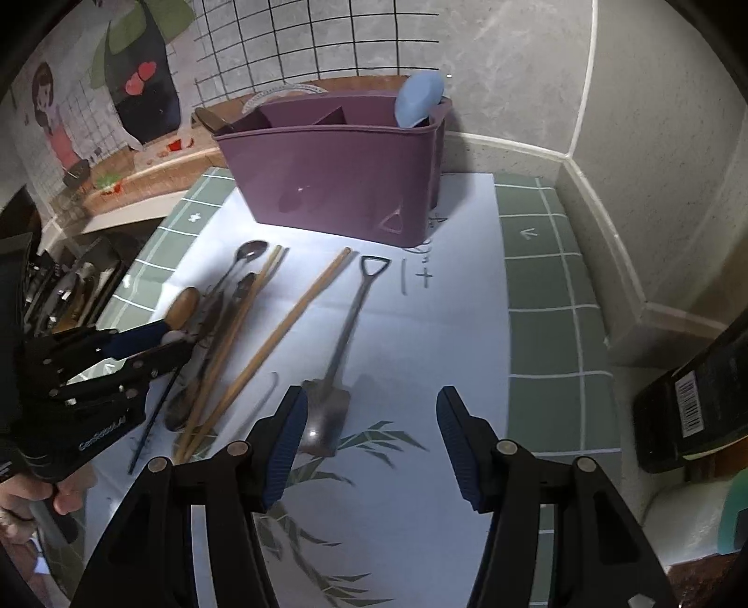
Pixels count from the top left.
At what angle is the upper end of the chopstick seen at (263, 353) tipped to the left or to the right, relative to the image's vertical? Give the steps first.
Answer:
Ends: upper (351, 249); lower (183, 461)
Result: 38 degrees right
